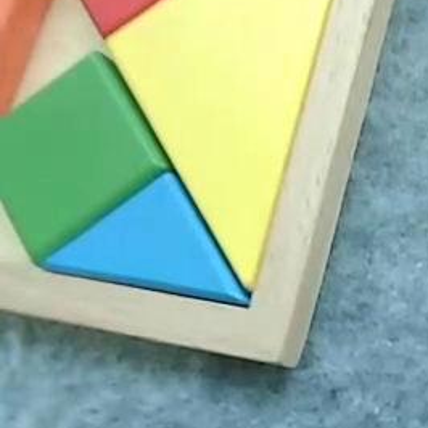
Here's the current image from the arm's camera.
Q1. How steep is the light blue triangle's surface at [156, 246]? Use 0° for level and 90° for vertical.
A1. 1°

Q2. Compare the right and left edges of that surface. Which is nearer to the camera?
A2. The right edge

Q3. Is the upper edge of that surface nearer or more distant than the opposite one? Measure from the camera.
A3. More distant

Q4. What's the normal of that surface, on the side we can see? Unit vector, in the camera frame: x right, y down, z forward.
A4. x=-0.52, y=-0.30, z=-0.80

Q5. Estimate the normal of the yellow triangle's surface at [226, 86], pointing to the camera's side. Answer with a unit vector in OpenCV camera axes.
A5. x=-0.50, y=-0.31, z=-0.81

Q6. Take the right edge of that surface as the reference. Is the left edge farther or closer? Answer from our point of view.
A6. Farther

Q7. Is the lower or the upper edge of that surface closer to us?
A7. The lower edge

